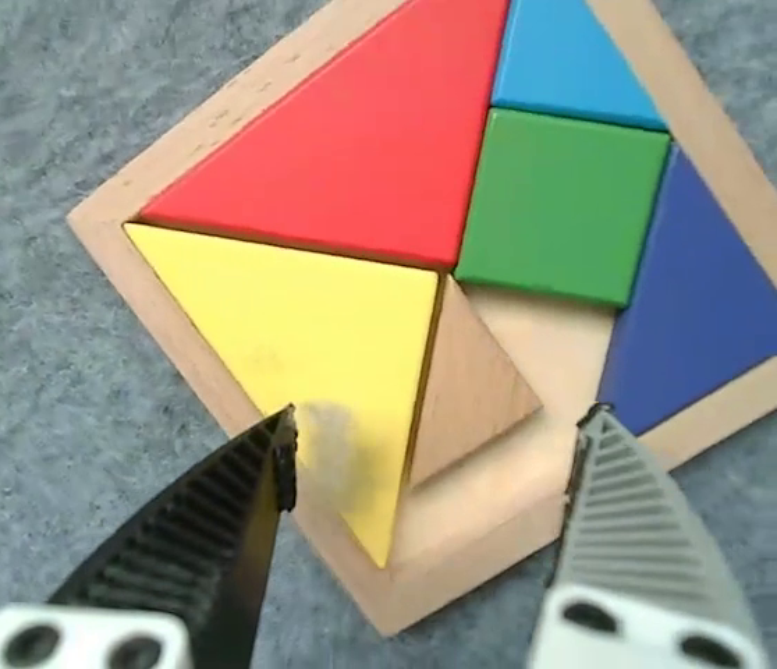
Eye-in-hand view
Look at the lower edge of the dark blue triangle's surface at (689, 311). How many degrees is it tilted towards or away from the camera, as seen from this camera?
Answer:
Away by 7°.
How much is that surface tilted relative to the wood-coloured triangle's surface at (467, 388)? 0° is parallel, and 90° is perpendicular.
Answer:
2°.
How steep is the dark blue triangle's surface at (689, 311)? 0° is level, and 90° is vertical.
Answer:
1°.
